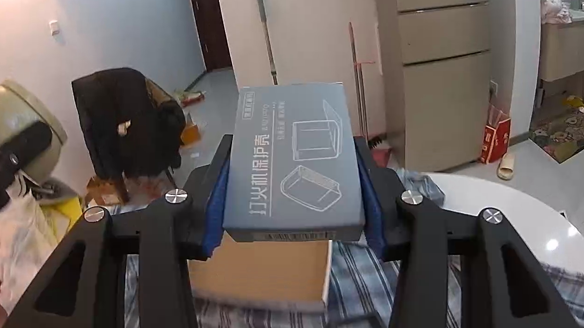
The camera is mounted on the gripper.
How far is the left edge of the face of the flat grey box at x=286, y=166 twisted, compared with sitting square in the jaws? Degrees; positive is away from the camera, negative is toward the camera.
5
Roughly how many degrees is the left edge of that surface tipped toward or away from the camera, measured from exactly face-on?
away by 6°
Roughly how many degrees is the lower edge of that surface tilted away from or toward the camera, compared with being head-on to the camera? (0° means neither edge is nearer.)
toward by 26°
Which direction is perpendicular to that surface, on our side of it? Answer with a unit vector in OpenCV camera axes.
x=-0.08, y=-0.45, z=-0.89
